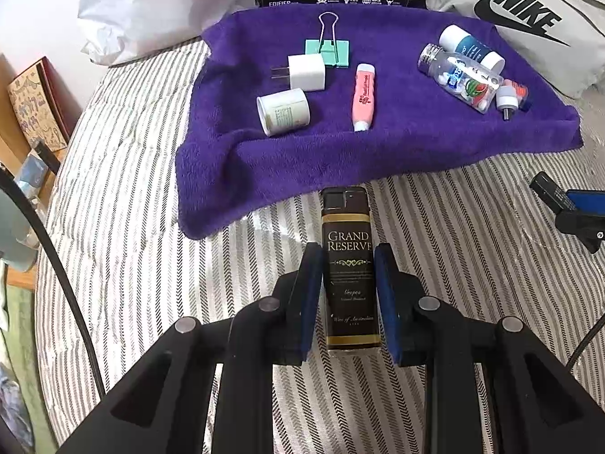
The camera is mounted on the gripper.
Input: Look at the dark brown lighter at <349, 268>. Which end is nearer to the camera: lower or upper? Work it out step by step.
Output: Ends: upper <343, 186>; lower <355, 350>
Axis, lower to upper (right, down, forward): [0.00, -0.94, 0.34]
Result: the lower end
